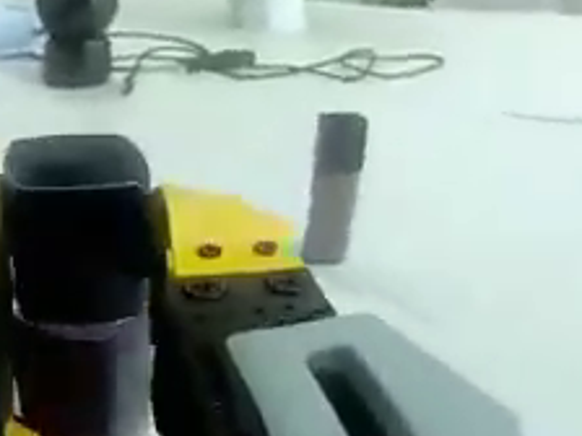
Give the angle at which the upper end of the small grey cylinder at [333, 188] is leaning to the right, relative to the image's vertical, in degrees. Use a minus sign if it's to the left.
9

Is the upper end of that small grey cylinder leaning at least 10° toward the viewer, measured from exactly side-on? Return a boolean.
True

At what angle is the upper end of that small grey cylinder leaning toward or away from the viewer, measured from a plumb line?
3° away

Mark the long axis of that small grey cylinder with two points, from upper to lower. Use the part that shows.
[343, 112] and [320, 264]

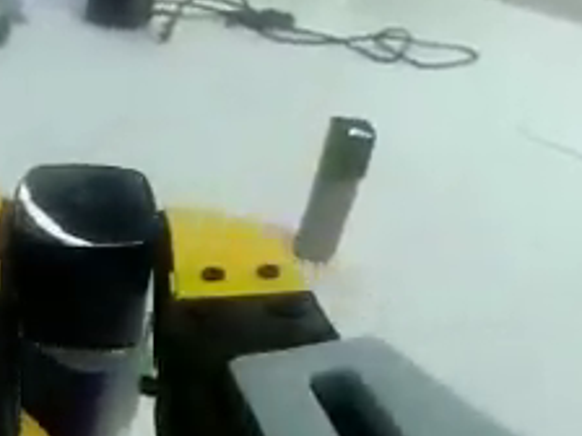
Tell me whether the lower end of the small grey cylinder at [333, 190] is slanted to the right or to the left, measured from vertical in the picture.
Left

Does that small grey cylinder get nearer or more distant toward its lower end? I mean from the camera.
More distant

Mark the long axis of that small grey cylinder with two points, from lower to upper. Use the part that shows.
[309, 260] and [355, 119]

